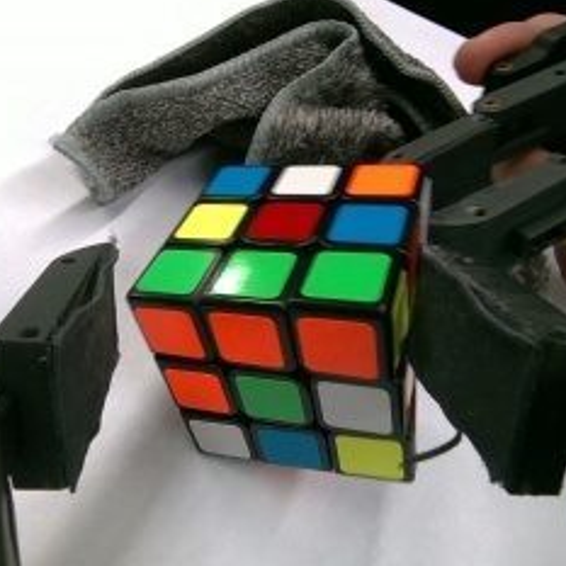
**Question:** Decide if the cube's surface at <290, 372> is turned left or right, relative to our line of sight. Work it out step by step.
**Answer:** Normal (right, down, forward): x=-0.19, y=0.61, z=-0.77
Result: Left

